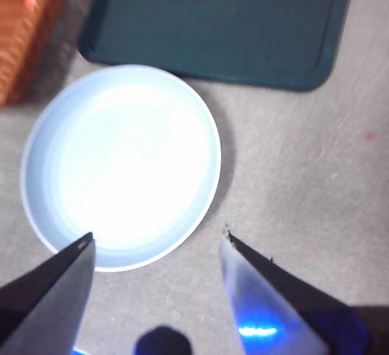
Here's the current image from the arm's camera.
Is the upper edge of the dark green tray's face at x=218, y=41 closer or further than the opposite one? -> further
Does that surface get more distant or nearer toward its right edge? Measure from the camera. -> nearer
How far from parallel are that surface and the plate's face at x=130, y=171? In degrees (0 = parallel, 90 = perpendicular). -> 1°
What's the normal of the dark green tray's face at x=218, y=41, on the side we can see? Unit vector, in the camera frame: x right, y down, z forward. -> (-0.18, -0.24, -0.95)
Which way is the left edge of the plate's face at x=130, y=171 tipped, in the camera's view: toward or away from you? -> away from me
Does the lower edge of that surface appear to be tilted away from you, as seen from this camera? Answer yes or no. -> no
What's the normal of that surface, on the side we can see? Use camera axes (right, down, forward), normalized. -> (-0.17, -0.22, -0.96)
